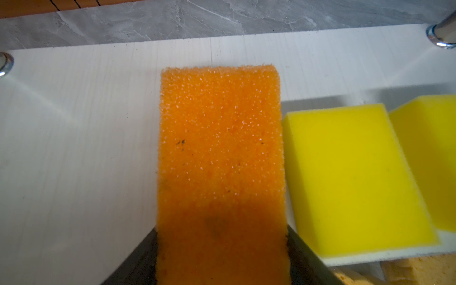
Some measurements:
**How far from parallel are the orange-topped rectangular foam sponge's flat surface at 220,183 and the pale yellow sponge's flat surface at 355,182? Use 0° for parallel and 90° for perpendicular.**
9 degrees.

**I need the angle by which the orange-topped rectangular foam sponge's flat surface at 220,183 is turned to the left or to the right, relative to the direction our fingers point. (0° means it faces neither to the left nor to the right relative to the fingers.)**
Left by 3 degrees.

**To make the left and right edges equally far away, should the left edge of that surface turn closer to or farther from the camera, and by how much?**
Turn it closer to the camera by 2 degrees.

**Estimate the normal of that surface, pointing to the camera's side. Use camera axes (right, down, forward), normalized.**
(0.01, -0.14, -0.99)

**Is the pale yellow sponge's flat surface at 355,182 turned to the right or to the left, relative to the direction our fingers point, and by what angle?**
Left by 1 degree.

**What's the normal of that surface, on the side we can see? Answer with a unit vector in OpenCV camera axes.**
(0.03, -0.29, -0.96)

